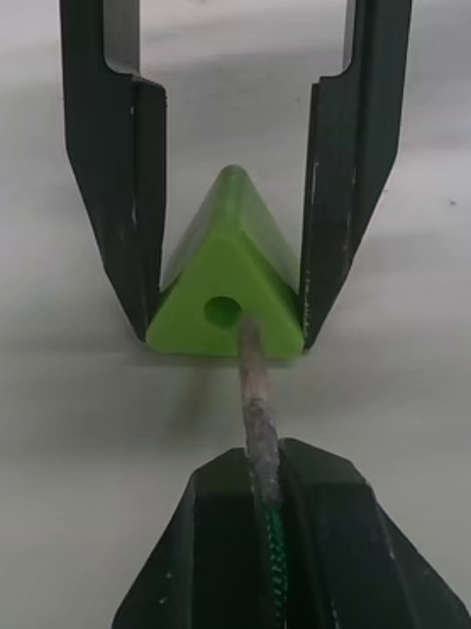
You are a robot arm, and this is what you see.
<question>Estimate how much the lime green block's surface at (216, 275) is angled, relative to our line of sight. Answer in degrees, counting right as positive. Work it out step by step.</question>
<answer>Normal (right, down, forward): [-0.08, 0.55, -0.83]
Result: -7</answer>
